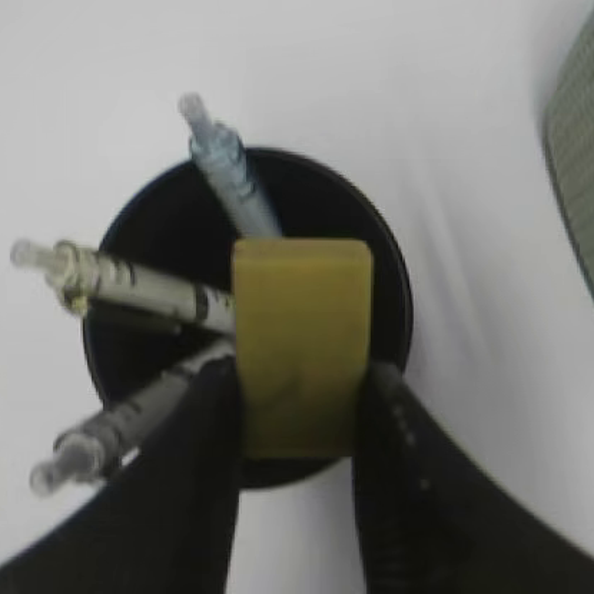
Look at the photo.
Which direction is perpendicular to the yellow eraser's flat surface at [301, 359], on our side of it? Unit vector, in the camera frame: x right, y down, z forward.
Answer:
[0.06, 0.28, -0.96]
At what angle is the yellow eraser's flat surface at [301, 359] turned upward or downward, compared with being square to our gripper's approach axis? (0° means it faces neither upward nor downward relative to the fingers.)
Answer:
Upward by 11°
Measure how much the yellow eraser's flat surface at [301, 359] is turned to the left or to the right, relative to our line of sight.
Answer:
To the right by 4°
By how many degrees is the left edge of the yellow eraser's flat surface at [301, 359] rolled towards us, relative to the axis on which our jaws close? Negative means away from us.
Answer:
3
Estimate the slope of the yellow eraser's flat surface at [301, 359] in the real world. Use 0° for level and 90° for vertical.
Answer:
23°
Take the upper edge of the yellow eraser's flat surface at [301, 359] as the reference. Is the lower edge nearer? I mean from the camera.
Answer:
No
